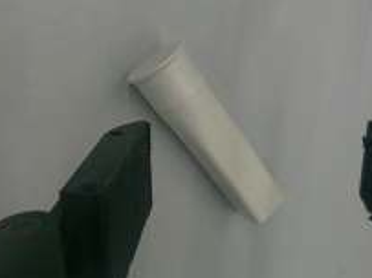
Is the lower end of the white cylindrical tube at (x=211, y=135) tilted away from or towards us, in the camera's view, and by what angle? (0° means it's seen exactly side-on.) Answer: away by 27°
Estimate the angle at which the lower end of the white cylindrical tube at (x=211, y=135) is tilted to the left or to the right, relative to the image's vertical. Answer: right by 36°
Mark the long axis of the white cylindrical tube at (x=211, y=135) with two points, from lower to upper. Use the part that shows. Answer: (x=270, y=217) and (x=152, y=54)
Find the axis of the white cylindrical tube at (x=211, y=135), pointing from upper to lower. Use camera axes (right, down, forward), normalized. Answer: [0.56, 0.73, 0.39]
